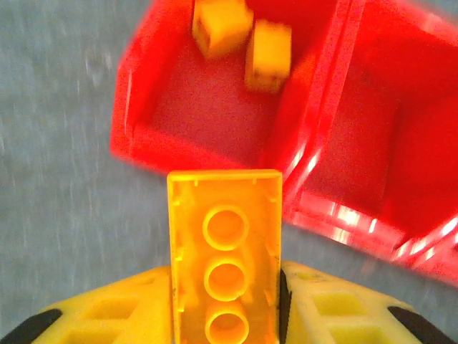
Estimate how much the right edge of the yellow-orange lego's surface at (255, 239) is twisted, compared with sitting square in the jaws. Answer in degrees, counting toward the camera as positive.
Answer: -1
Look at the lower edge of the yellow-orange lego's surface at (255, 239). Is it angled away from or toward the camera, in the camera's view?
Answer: away from the camera
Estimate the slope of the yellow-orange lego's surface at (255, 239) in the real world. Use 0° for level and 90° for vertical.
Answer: 18°
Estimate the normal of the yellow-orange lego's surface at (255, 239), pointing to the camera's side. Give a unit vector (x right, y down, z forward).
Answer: (0.01, 0.07, -1.00)
